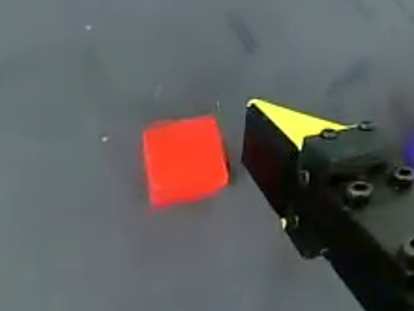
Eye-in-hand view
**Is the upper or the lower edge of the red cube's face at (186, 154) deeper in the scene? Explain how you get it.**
Normal (right, down, forward): x=0.15, y=-0.27, z=-0.95
Result: upper

